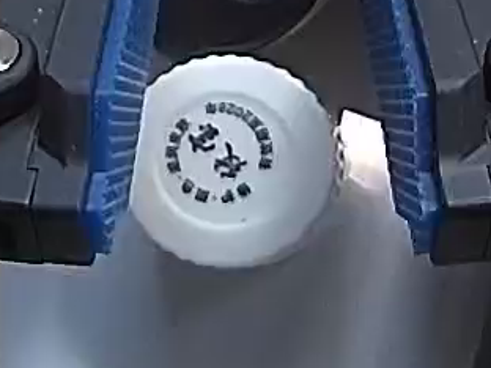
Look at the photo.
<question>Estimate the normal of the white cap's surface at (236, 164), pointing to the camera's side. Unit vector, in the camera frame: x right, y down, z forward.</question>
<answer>(-0.19, -0.02, -0.98)</answer>
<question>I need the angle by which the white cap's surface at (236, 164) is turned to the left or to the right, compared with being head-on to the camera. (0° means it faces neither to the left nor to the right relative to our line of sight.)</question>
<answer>Left by 11 degrees.</answer>
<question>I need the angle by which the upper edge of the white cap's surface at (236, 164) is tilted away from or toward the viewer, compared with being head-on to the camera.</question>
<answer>Away by 3 degrees.</answer>
